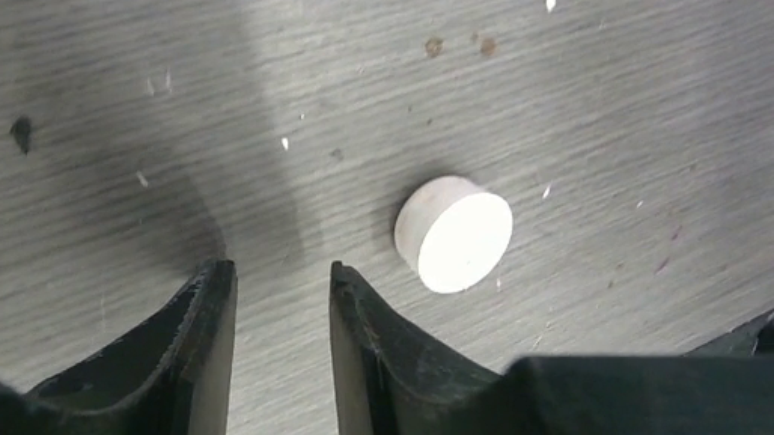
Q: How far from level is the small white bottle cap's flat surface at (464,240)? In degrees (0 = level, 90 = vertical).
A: 3°
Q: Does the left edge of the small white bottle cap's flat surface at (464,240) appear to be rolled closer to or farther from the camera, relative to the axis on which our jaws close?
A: Closer
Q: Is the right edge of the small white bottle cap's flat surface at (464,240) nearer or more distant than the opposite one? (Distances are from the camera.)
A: More distant
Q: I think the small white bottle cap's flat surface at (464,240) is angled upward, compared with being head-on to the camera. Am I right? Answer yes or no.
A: No
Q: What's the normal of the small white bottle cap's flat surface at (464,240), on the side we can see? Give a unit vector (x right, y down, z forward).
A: [0.52, 0.43, -0.74]
